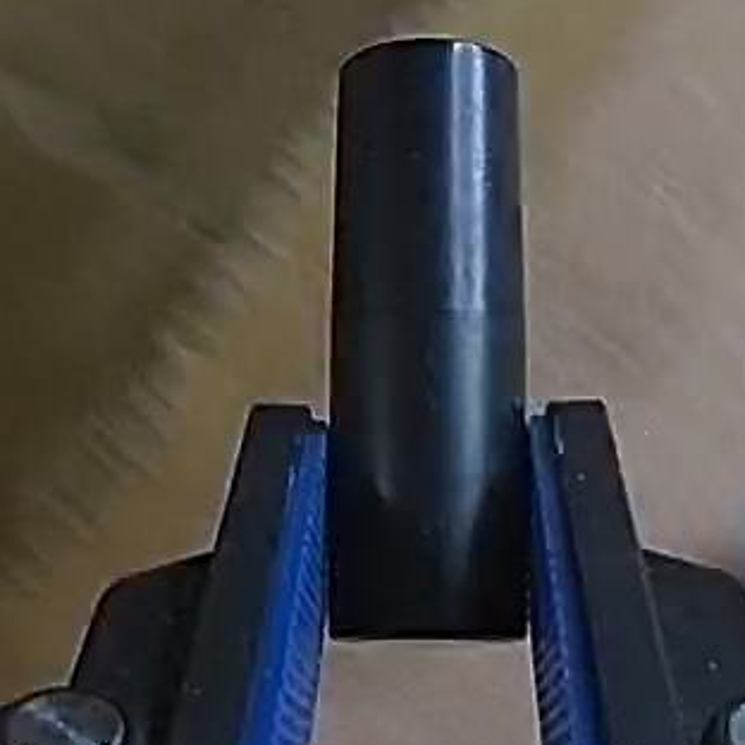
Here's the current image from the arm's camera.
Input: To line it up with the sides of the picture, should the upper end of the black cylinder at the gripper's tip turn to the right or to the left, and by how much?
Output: turn it to the right by 1 degree
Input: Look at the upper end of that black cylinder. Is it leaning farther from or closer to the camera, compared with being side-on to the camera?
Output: farther from the camera
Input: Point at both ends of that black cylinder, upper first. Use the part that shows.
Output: (421, 39) and (431, 639)
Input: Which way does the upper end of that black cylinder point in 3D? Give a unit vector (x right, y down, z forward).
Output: [0.00, -0.97, 0.24]
